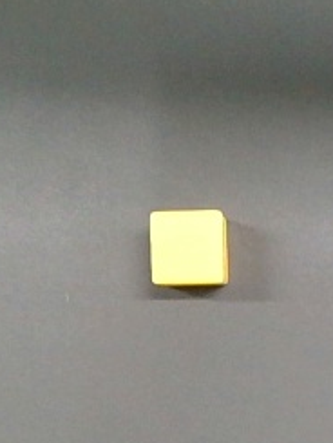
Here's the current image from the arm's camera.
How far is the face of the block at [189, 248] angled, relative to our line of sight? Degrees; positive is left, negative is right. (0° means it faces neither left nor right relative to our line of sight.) 5
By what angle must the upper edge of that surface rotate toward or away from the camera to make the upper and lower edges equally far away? turn it 4° toward the camera
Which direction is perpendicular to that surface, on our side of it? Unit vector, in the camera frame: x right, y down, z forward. x=-0.12, y=-0.11, z=-0.99
